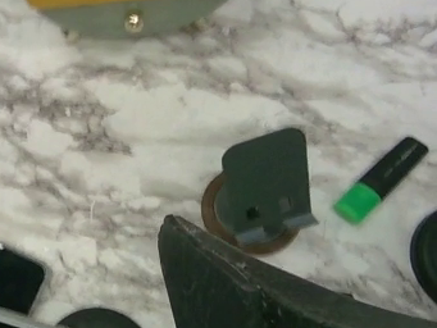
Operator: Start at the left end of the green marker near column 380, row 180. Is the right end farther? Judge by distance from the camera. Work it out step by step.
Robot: Ends: right column 420, row 142; left column 342, row 217
Axis, left to right (right, down, forward): x=0.67, y=-0.66, z=0.34
Result: yes
